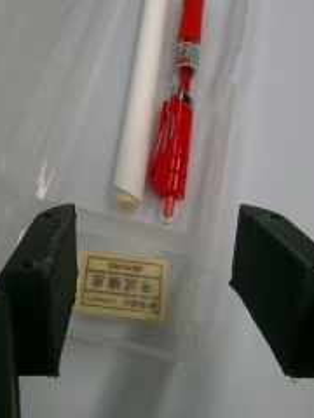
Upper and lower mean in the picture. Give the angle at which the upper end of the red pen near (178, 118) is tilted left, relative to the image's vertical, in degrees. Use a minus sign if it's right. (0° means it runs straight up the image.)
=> -9
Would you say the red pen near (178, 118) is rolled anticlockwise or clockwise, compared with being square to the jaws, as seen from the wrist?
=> clockwise
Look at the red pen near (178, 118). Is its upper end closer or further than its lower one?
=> further
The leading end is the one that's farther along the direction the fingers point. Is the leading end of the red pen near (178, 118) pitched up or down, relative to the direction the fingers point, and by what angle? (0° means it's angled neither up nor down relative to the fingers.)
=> 50° up
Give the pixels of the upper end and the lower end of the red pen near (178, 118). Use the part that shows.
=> (196, 0) and (162, 221)
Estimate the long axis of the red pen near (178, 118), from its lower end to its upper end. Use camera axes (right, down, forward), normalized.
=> [0.15, -0.91, 0.39]
